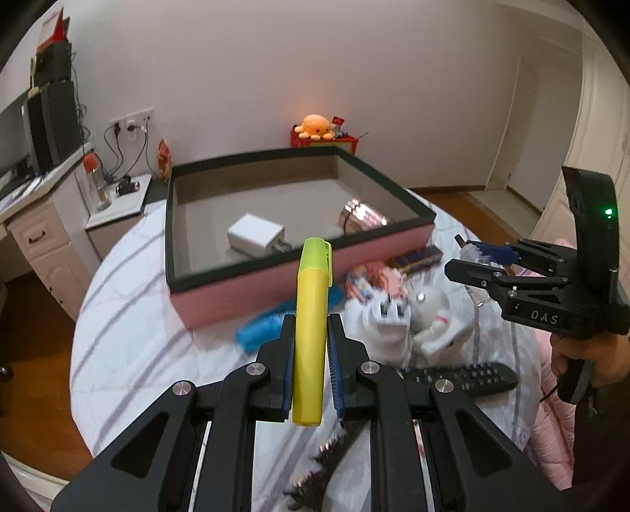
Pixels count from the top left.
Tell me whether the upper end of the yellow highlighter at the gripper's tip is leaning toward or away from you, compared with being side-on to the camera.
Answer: away from me
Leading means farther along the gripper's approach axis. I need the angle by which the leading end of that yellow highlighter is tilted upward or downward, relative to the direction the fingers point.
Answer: 39 degrees upward
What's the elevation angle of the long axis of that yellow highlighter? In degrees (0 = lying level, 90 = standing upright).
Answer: 10 degrees
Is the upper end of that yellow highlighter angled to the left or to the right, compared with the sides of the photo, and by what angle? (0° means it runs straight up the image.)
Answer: 3 degrees to the right
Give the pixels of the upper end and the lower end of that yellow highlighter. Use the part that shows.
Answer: x=315, y=237 and x=305, y=426
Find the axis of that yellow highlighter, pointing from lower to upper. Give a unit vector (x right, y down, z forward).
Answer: x=0.04, y=-0.80, z=0.60
